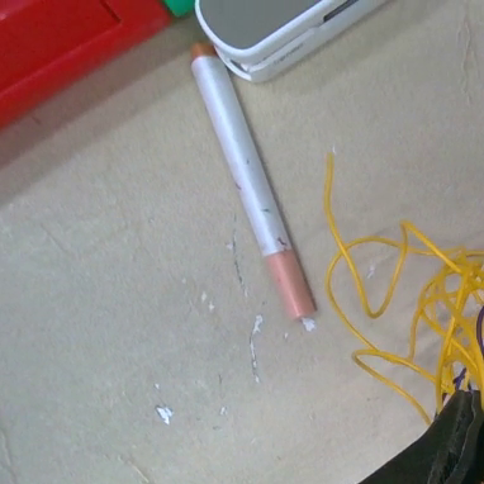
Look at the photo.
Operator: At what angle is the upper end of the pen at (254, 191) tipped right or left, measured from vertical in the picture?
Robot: 21 deg left
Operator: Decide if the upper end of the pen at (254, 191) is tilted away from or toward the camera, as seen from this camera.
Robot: away from the camera
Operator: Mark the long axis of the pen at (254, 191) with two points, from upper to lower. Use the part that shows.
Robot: (198, 44) and (303, 317)
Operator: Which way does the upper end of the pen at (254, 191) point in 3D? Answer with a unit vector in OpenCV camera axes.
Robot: [-0.32, -0.94, 0.12]
